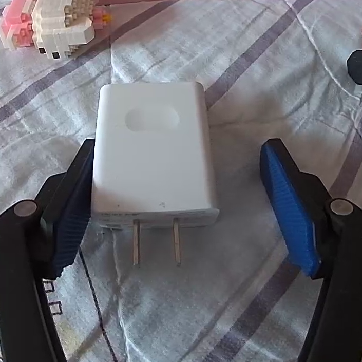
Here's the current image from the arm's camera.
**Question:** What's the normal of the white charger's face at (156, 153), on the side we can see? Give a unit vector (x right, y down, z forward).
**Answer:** [0.01, -0.36, -0.93]

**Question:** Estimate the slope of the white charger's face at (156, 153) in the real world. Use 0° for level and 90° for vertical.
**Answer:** 2°

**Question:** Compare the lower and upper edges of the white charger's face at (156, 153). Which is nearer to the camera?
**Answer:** Lower

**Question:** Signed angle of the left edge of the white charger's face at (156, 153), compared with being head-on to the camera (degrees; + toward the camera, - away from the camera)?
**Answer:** -4

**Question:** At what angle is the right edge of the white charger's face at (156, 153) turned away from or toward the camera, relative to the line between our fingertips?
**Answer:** 1° toward

